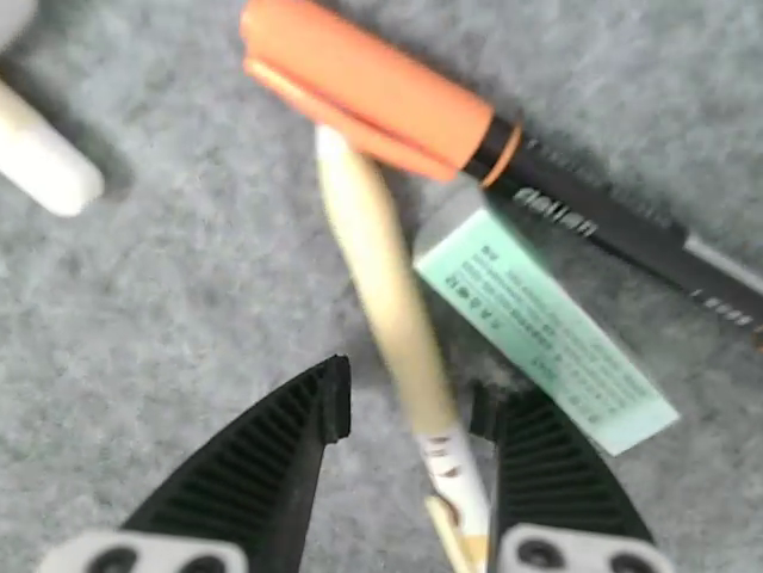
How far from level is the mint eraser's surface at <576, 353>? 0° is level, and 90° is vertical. 1 degree.
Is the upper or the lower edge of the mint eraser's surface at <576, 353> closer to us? Upper.
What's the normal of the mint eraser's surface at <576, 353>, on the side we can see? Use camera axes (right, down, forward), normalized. [-0.09, 0.44, -0.89]
